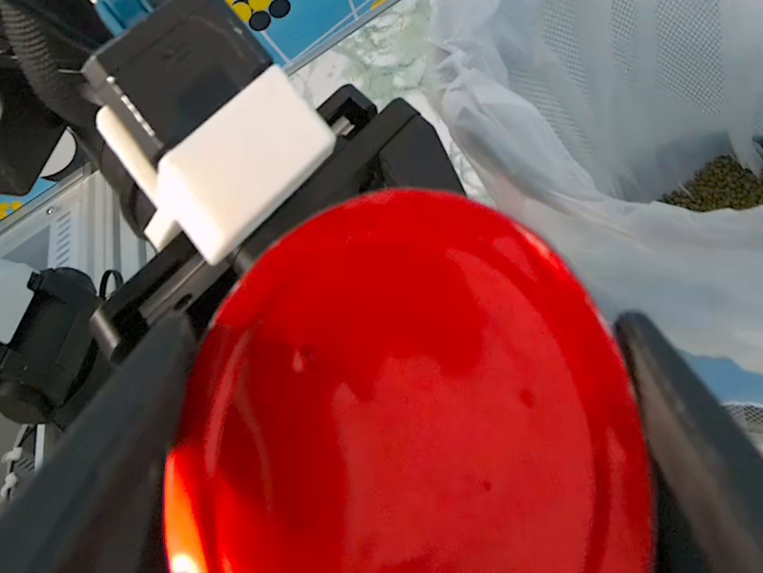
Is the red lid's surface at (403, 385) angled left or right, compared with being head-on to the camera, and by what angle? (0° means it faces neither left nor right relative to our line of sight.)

4° left

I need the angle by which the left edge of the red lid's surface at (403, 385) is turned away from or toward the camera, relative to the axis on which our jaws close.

5° away

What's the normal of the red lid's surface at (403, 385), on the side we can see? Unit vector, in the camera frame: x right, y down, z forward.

x=-0.09, y=0.02, z=-1.00

